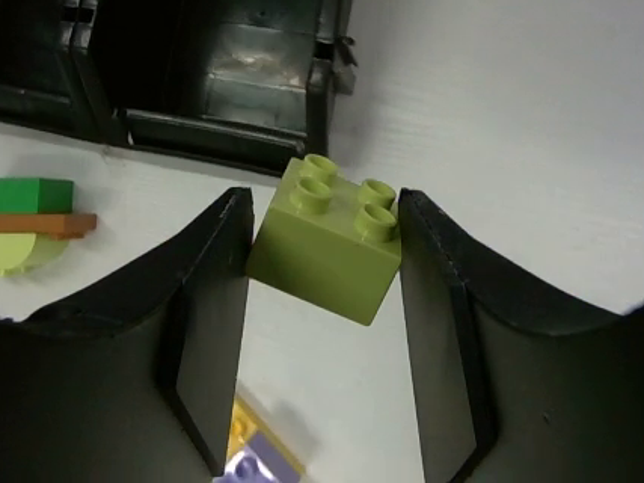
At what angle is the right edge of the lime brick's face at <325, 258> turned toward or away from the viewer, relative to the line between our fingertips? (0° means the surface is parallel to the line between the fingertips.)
9° toward the viewer

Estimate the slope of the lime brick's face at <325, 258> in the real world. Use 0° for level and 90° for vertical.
27°

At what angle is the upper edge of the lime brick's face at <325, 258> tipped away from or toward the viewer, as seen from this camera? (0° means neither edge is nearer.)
32° toward the viewer

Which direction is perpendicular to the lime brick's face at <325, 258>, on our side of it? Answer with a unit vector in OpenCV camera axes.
x=-0.17, y=0.50, z=-0.85

